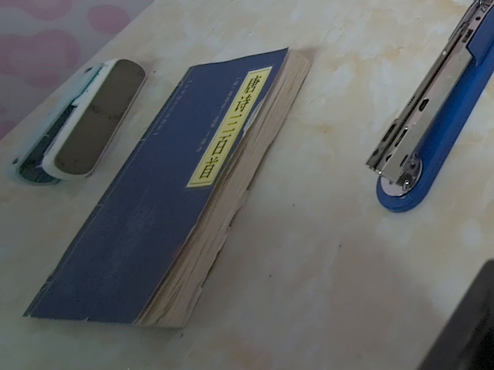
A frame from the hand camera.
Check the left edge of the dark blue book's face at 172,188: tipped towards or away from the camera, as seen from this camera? Away
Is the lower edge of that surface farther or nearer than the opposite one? Nearer
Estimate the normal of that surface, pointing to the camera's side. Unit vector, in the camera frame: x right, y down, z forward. x=-0.75, y=-0.37, z=-0.54
